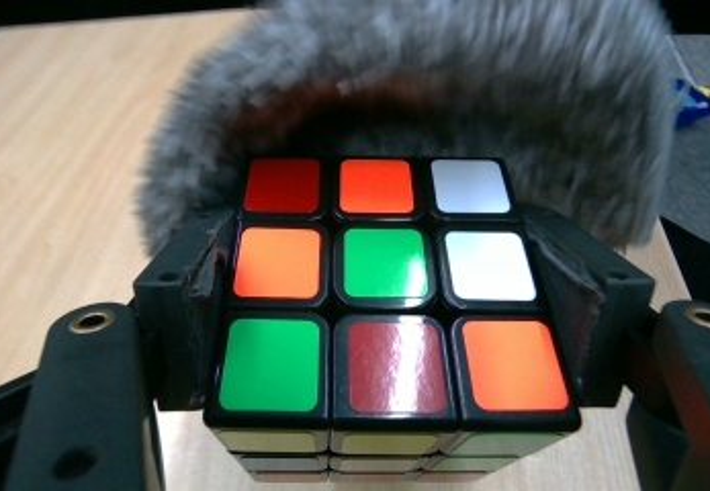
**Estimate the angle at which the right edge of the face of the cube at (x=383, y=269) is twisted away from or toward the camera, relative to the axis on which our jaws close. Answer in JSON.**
{"direction": "toward", "degrees": 1}

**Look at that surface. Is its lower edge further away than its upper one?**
nope

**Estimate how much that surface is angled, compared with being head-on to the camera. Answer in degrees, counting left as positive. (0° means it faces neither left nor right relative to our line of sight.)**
-4

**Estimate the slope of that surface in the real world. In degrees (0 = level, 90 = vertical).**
7 degrees

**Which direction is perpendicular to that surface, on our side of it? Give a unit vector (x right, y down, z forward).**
x=0.00, y=-0.57, z=-0.82

